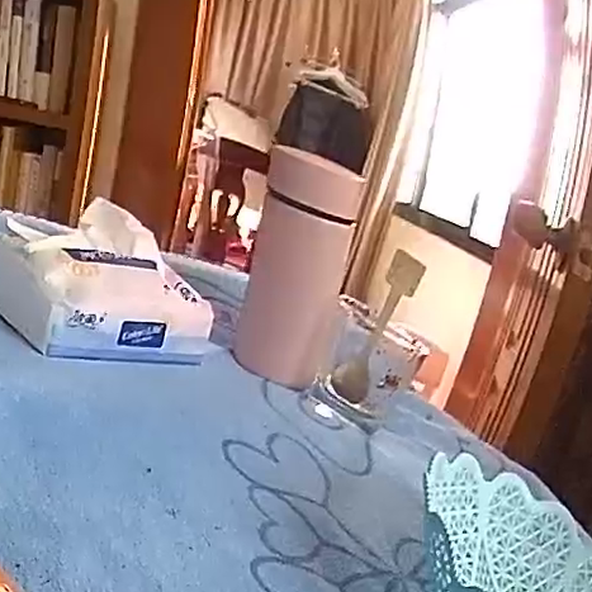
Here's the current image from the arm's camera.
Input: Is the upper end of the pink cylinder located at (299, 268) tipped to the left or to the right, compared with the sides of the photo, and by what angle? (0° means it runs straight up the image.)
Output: Right by 12°.
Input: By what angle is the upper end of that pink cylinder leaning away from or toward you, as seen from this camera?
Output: Toward by 12°.
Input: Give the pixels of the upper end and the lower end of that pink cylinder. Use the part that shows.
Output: (320, 156) and (272, 380)
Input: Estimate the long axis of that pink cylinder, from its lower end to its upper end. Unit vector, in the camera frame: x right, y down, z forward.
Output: x=0.29, y=-0.93, z=-0.24
